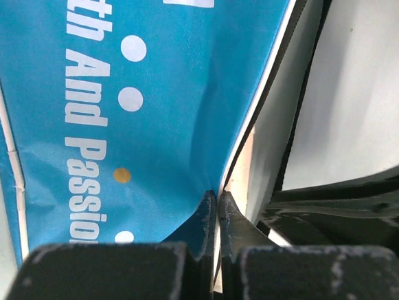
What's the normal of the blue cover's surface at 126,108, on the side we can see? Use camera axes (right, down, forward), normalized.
(0.08, 0.21, -0.97)

